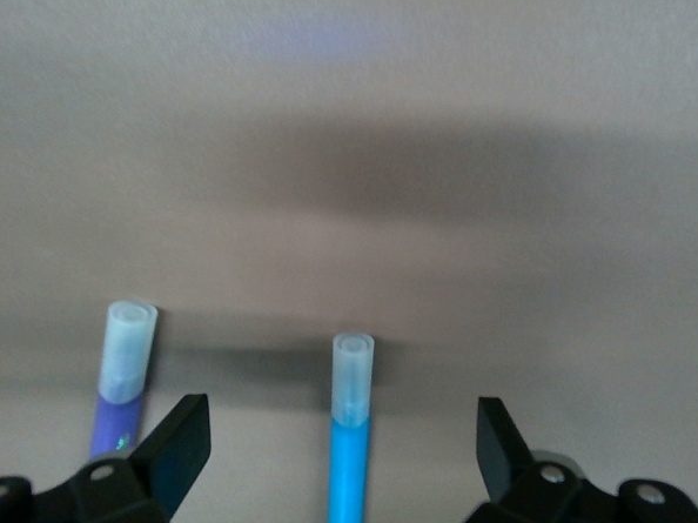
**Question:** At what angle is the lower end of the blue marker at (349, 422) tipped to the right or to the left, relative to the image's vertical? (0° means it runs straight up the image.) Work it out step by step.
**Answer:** Ends: lower (345, 522); upper (353, 333)
Result: 2° left.

